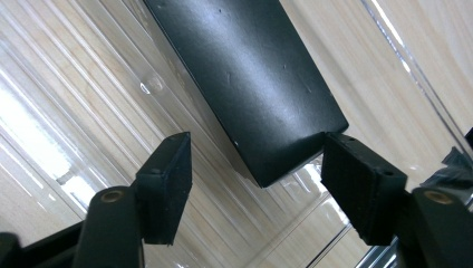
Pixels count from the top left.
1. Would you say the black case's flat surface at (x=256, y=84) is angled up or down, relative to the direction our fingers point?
Up
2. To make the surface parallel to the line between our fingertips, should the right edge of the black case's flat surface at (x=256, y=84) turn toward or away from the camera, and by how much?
Turn it 11 deg toward the camera
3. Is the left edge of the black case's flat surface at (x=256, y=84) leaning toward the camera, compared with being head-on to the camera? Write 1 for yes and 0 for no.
1
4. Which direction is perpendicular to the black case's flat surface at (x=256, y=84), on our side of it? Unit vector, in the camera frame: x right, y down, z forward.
[0.21, -0.02, -0.98]
